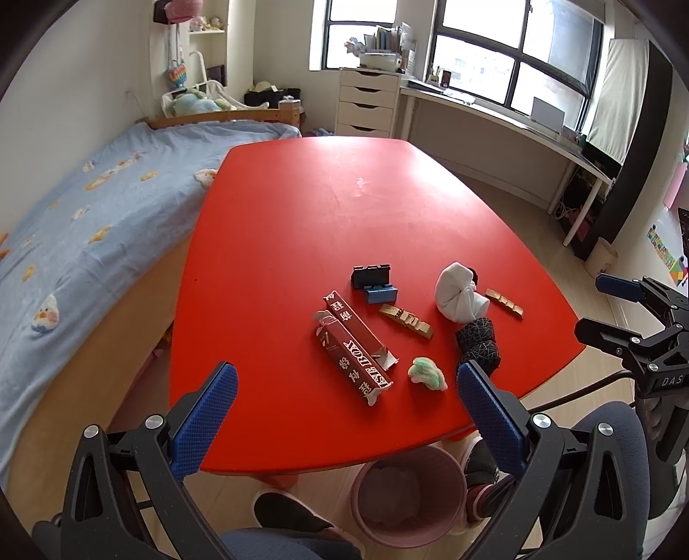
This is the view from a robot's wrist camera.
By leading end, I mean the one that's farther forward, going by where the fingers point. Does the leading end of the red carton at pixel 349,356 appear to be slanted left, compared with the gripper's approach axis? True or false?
true
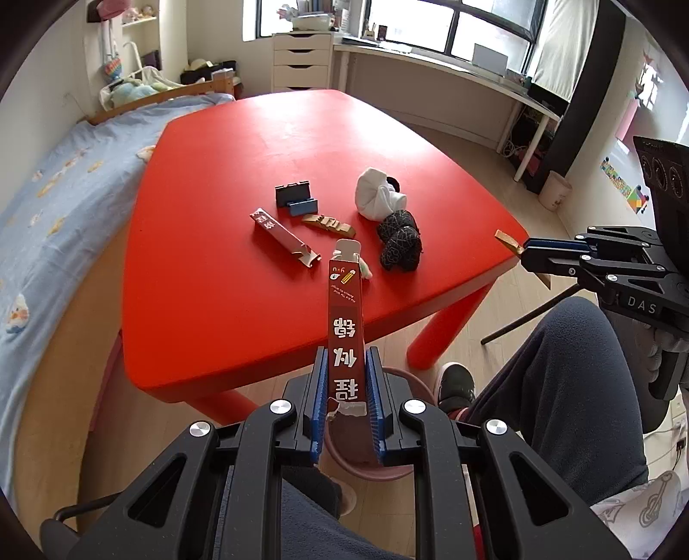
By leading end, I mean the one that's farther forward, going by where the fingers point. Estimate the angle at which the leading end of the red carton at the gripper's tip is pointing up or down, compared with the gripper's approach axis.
up by 44 degrees
